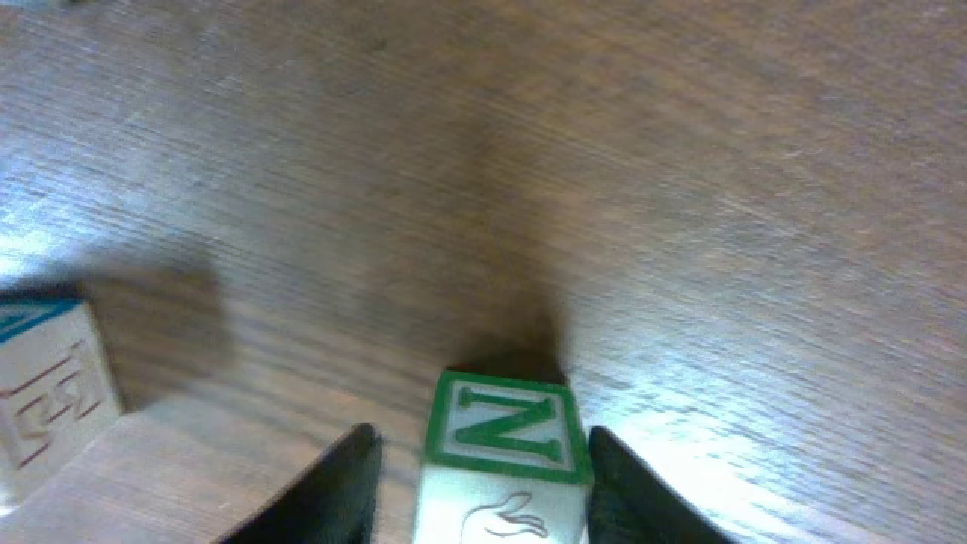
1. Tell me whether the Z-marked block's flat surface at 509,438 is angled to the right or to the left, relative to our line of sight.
Right
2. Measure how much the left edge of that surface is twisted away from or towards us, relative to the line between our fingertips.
Towards by 6°
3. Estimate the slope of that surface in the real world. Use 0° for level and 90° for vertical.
86°
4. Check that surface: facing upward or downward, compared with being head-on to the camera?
Up
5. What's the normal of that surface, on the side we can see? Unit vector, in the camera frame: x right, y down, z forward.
[0.11, -0.91, -0.40]
